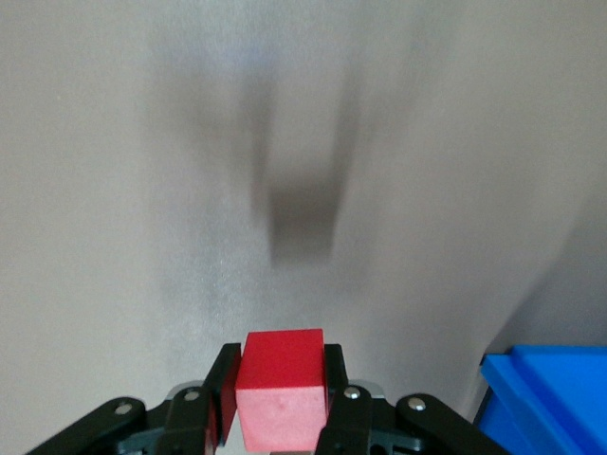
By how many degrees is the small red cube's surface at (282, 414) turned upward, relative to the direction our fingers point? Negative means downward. -13
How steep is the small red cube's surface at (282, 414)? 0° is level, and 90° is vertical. 7°
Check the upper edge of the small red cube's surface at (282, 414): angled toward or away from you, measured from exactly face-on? toward
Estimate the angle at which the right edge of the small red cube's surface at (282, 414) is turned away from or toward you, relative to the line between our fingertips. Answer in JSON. {"direction": "toward", "degrees": 1}
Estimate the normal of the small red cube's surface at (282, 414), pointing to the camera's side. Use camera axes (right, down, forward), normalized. (0.00, 0.34, -0.94)
